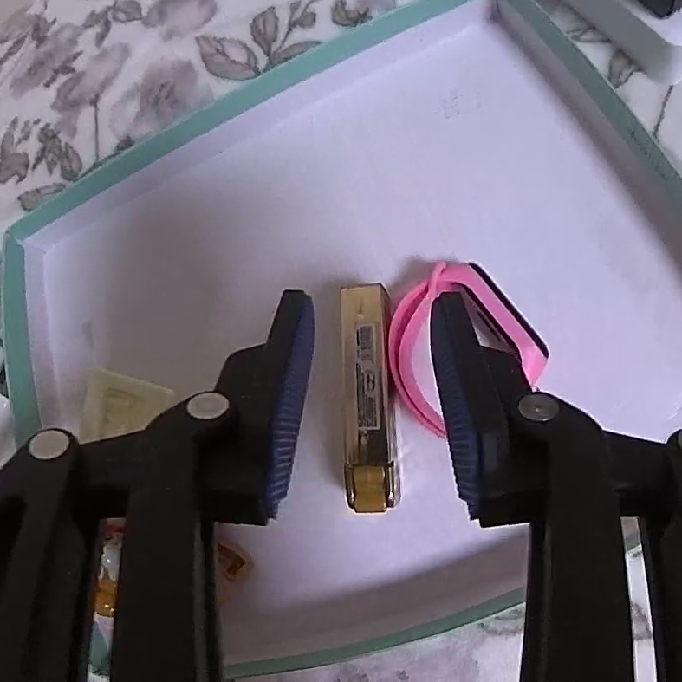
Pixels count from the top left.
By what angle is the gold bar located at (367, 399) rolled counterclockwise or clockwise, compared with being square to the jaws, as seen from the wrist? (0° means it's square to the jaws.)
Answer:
CCW by 4 degrees
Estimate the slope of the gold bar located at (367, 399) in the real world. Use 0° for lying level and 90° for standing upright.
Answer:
1 degree
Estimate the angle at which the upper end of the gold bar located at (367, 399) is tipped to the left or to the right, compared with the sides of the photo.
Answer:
left by 3 degrees
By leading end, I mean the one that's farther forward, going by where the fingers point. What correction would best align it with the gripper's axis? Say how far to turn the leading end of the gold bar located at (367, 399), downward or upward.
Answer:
turn it down by 46 degrees
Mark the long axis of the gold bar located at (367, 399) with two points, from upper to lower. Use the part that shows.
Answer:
(361, 284) and (373, 512)
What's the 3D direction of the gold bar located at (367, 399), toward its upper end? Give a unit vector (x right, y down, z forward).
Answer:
x=-0.03, y=-0.98, z=0.18
